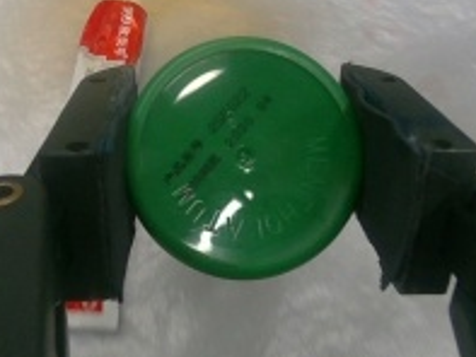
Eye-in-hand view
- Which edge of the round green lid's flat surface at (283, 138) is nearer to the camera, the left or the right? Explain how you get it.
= Normal (right, down, forward): (0.13, 0.02, -0.99)
Result: Left.
